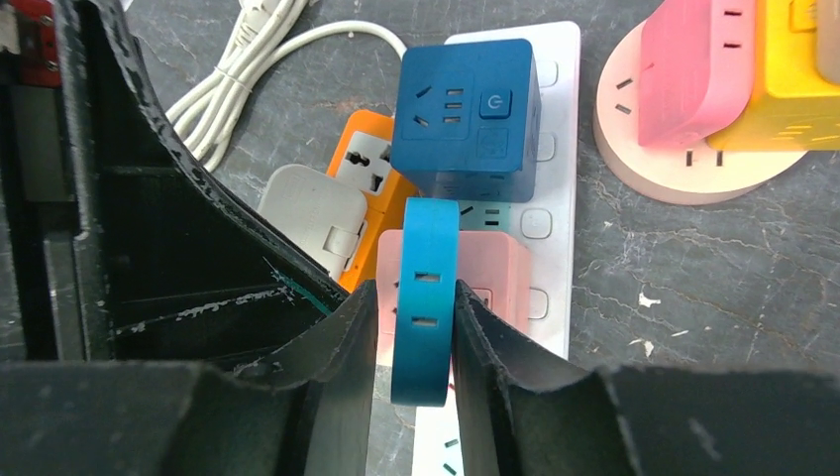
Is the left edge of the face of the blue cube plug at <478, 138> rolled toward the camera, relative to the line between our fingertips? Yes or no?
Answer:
no
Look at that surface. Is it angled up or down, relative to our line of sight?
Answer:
up
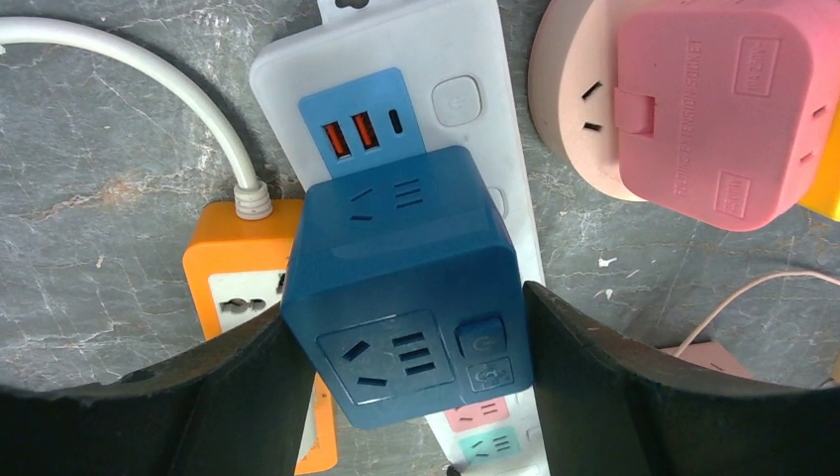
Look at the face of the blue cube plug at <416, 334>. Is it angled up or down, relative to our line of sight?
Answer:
down
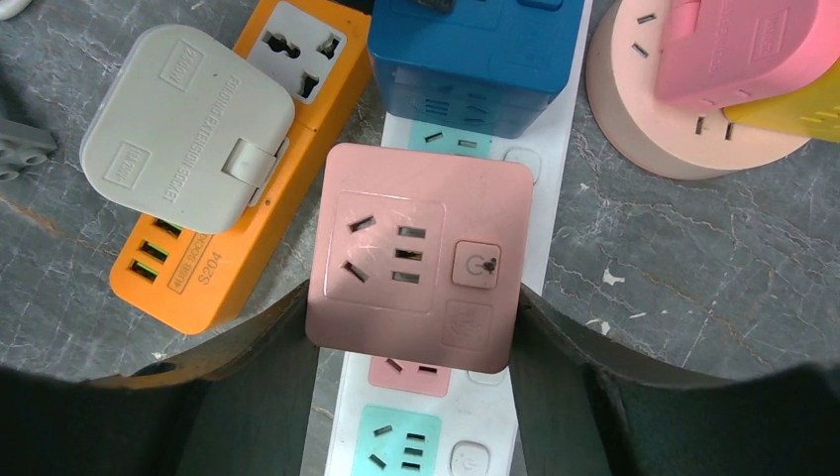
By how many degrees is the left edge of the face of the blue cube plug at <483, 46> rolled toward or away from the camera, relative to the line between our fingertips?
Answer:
away from the camera by 2 degrees
